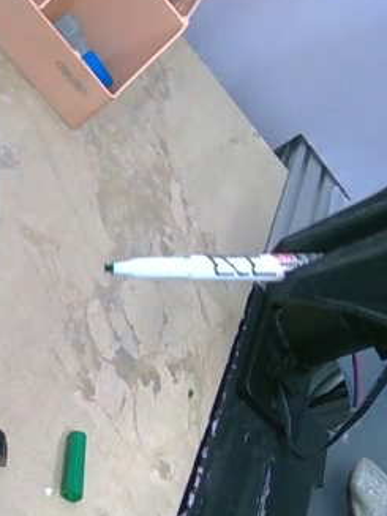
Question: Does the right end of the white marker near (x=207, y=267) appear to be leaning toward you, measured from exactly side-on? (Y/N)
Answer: N

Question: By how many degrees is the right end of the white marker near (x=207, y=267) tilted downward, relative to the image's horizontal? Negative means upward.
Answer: 0

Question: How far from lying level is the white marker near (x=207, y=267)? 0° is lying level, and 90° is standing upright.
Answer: 33°

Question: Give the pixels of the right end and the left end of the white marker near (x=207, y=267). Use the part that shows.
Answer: (x=319, y=267) and (x=106, y=267)

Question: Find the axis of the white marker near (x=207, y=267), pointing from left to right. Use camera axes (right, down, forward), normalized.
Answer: (0.94, 0.02, 0.33)

